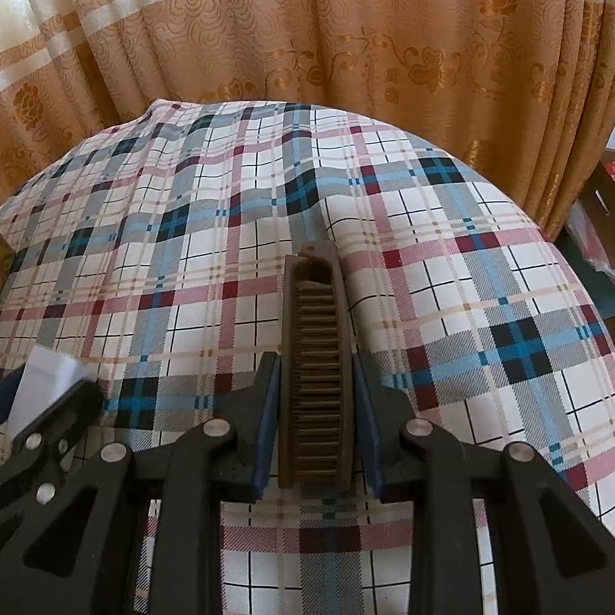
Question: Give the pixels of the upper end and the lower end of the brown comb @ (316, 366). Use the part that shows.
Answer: (313, 240) and (318, 490)

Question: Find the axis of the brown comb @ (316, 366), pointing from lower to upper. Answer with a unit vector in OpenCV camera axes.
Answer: x=0.00, y=-0.84, z=0.54

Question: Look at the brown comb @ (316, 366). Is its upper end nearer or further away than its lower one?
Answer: Further away

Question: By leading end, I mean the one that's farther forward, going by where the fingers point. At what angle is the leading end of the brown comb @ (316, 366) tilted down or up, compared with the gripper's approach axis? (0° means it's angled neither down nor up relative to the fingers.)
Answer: Up by 37°

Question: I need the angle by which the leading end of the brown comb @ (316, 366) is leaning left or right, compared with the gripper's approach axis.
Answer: Left by 1°

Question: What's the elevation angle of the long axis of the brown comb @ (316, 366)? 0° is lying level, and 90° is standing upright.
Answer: 2°

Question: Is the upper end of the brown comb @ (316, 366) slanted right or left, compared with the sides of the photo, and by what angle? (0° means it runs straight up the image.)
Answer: Left by 1°

